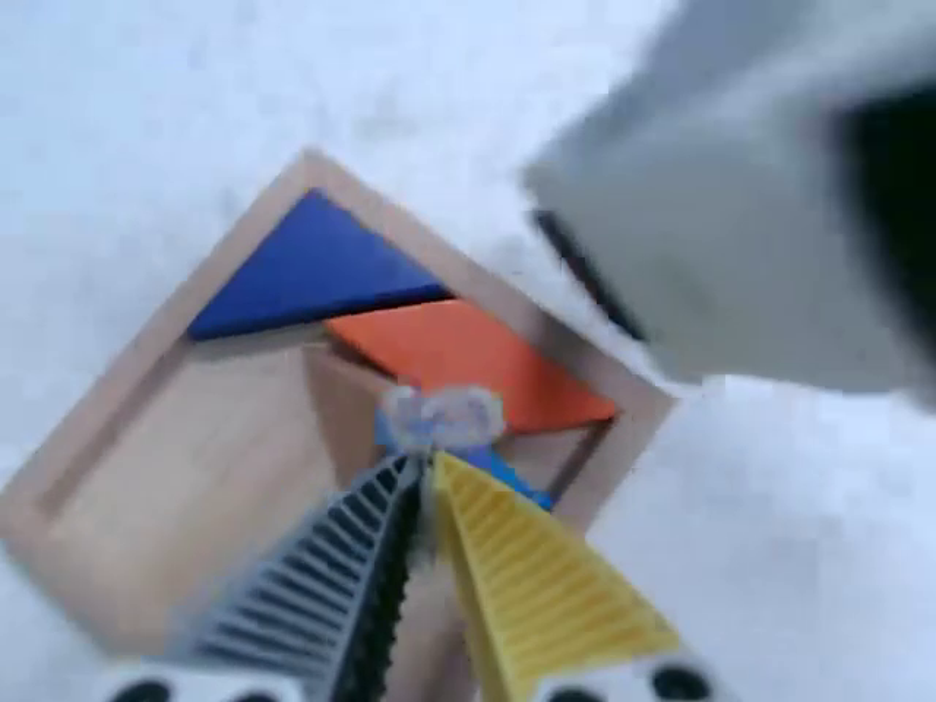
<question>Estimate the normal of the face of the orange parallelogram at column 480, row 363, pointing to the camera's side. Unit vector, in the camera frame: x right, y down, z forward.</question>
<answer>(-0.08, -0.26, -0.96)</answer>
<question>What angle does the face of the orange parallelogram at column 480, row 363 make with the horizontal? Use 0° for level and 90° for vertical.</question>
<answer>1°</answer>
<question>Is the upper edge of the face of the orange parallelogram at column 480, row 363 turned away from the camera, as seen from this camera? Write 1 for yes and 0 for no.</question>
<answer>1</answer>
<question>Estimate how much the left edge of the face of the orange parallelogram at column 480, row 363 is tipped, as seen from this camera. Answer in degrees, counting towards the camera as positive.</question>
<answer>-4</answer>
